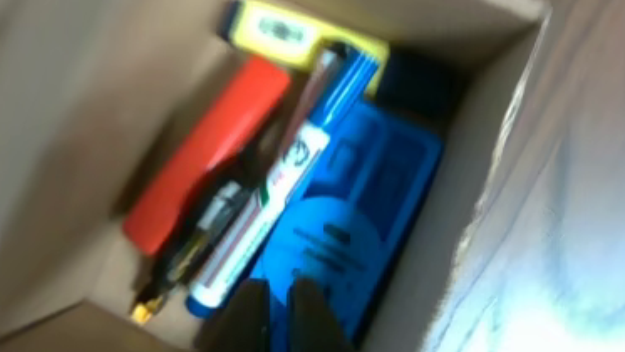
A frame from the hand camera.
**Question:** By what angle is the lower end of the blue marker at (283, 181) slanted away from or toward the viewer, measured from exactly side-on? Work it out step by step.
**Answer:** Ends: lower (192, 313); upper (369, 54)
Axis, upper to lower (right, down, forward): (-0.56, 0.82, 0.05)
Result: 6° away

